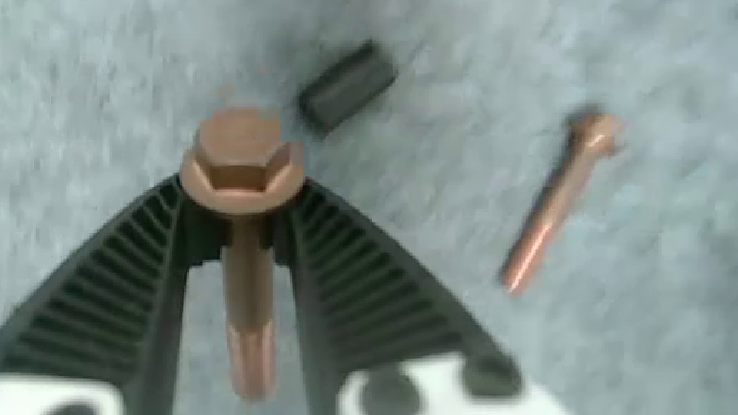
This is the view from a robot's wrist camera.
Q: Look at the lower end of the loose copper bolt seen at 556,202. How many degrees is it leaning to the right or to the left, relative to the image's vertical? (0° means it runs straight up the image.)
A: 30 degrees to the left.
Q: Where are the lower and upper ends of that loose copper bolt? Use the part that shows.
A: 506,290 and 608,113
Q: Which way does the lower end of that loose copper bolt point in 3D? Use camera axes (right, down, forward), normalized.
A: [-0.54, 0.84, -0.04]
